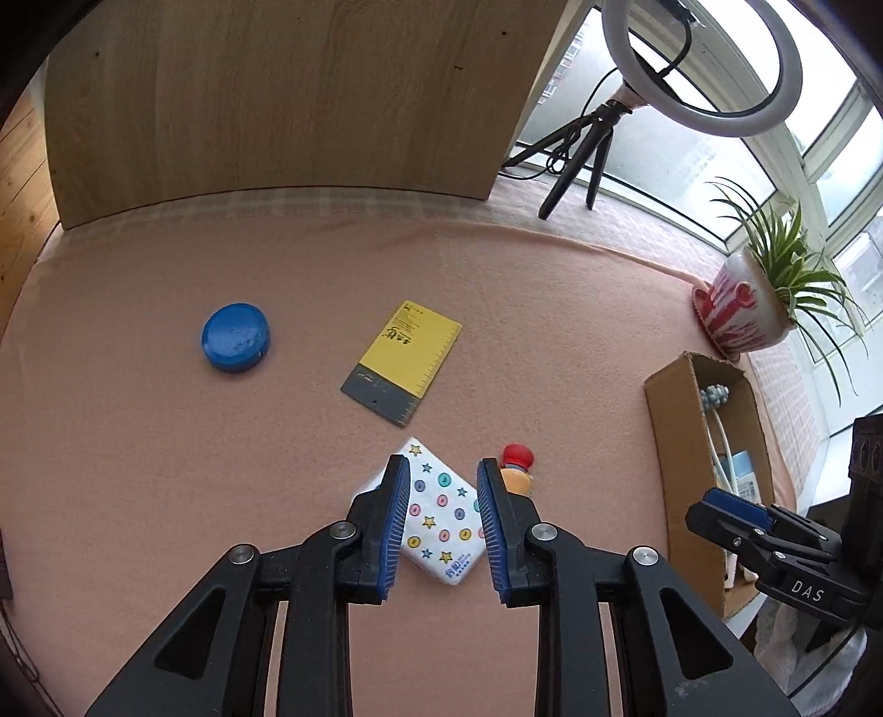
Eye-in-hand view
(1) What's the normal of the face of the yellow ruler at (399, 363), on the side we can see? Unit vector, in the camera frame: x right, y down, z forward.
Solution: x=0.28, y=-0.47, z=-0.84
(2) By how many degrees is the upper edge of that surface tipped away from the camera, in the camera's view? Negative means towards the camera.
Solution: 28
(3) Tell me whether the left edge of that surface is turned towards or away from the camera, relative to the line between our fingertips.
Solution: Towards
